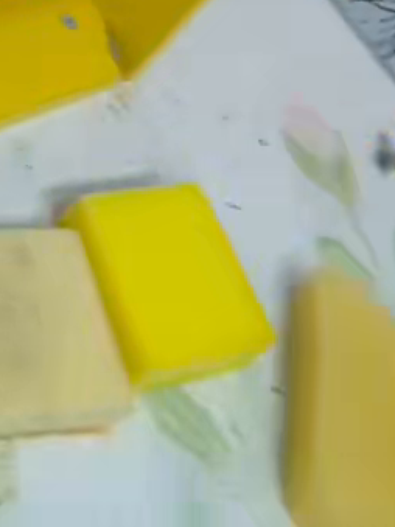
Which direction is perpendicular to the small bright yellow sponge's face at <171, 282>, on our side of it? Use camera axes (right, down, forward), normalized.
[0.58, -0.44, -0.68]

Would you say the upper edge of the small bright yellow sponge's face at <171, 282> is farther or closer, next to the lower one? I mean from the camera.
farther

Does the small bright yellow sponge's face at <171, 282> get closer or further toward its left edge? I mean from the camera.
closer

